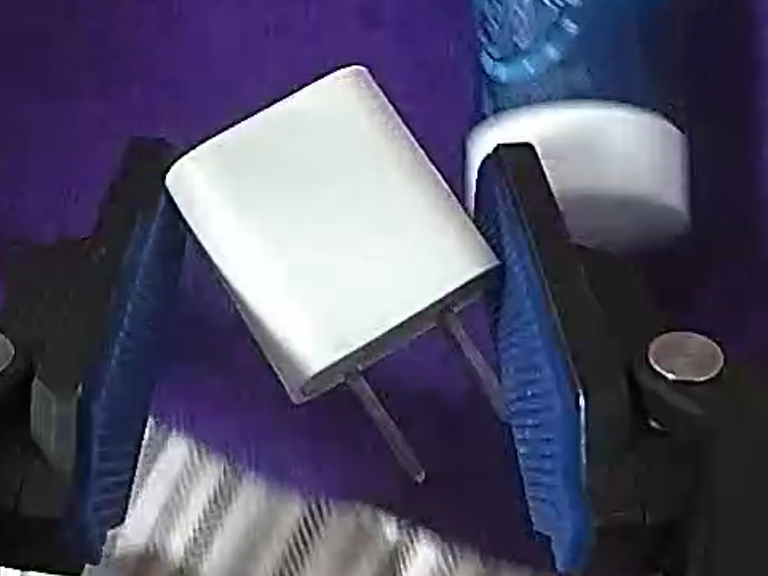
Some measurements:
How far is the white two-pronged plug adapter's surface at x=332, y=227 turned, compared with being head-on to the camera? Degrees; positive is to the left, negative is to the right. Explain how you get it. Normal (right, down, forward): x=-0.06, y=-0.14, z=-0.99
Result: 6
